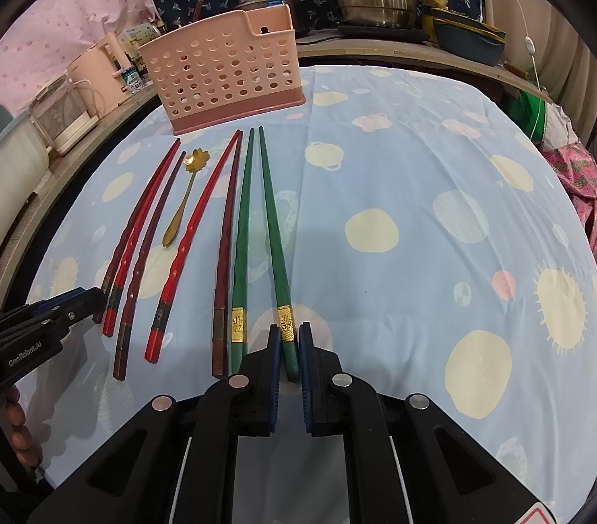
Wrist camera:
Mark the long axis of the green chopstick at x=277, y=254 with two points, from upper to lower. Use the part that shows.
x=260, y=126 and x=295, y=382
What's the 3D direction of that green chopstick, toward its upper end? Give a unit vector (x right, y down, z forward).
x=-0.16, y=-0.82, z=0.54
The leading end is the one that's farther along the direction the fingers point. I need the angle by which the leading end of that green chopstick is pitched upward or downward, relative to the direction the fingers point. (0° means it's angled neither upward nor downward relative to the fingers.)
up by 44°
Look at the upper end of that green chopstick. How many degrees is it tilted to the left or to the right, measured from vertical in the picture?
left by 8°
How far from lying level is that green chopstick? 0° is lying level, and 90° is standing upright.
0°
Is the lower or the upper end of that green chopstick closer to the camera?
lower
